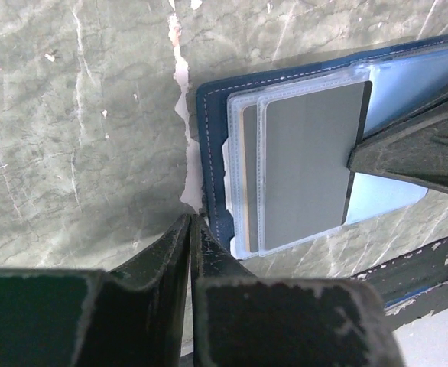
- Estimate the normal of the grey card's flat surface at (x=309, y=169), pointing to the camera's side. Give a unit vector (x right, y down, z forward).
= (0.37, 0.48, -0.80)
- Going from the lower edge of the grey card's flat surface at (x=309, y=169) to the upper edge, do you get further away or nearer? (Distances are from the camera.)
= Nearer
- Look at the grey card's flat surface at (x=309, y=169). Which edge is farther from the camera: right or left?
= The right edge
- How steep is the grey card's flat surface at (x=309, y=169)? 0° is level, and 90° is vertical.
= 2°
